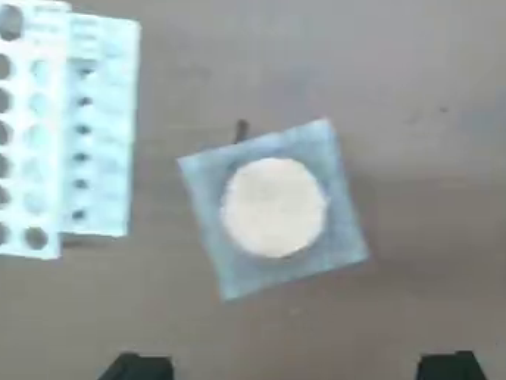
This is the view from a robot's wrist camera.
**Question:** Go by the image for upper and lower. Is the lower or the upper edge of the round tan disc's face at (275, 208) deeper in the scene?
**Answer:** Lower

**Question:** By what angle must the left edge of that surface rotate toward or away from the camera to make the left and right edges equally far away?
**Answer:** Turn it 4 degrees toward the camera

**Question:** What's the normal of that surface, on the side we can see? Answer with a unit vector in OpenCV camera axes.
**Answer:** x=-0.11, y=0.19, z=-0.97

